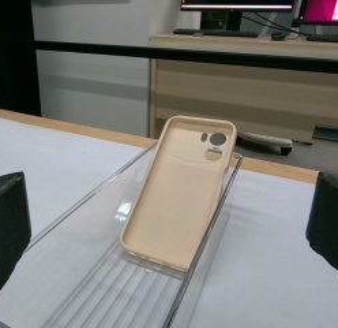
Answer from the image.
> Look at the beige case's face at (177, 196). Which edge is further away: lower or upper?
The upper edge
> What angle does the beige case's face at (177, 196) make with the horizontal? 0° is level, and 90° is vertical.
30 deg
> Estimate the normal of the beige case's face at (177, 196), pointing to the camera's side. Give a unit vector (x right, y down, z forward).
(-0.08, -0.58, -0.81)
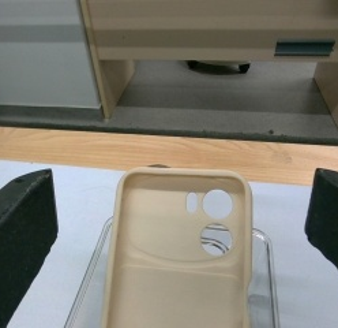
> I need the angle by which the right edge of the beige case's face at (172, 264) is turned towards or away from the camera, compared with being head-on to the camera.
2 deg towards the camera
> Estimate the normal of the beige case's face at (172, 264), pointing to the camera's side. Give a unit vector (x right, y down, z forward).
(-0.05, -0.35, -0.94)
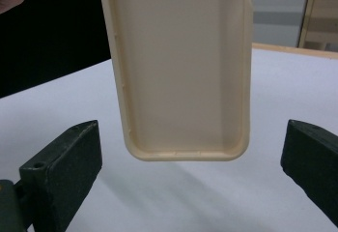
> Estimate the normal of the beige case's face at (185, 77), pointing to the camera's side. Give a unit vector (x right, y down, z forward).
(-0.17, 0.28, -0.95)
